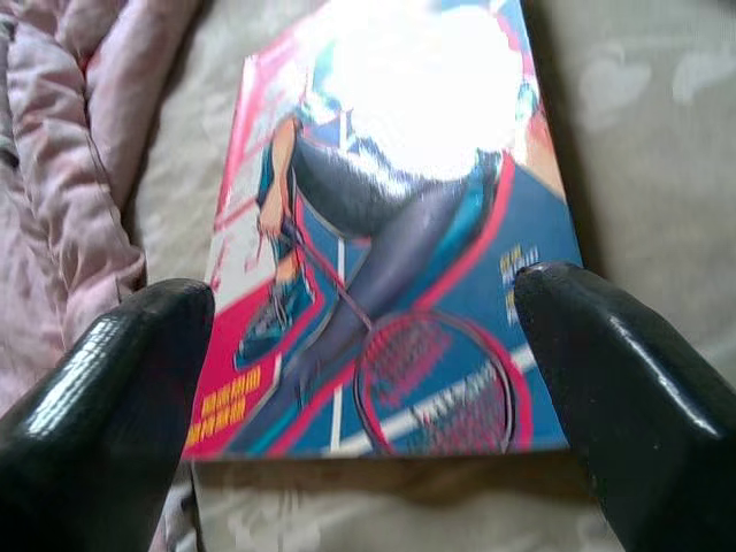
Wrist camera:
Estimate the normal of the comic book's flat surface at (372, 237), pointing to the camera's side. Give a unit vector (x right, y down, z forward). (-0.60, -0.33, -0.73)
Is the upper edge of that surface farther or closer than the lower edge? farther
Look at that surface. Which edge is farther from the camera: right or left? left
